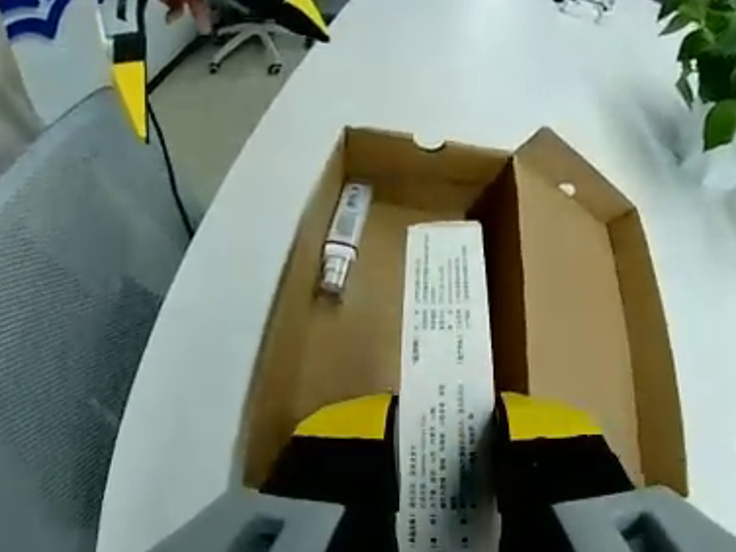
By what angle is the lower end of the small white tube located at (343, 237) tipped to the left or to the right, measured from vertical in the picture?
17° to the left.
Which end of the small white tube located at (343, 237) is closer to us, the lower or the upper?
The lower end.
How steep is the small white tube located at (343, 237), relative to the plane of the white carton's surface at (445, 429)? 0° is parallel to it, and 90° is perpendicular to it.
7°.
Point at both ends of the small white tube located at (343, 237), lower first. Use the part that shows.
(327, 293) and (361, 181)
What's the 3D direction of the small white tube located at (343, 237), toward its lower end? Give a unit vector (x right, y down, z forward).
[-0.22, 0.87, -0.45]
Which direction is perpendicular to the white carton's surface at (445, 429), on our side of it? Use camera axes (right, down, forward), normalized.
[-0.16, -0.58, -0.80]
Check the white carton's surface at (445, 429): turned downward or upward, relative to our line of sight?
Upward.
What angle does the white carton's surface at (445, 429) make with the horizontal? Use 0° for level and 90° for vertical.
12°.
